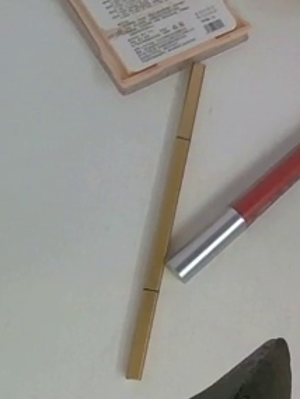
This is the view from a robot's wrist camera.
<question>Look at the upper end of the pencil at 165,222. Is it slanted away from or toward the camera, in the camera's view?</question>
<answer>away</answer>
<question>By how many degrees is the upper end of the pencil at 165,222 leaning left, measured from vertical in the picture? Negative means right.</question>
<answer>-12</answer>
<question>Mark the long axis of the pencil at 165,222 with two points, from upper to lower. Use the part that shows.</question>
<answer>199,63 and 132,380</answer>
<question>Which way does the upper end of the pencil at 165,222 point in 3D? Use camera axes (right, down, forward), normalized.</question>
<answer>(0.22, -0.94, 0.25)</answer>
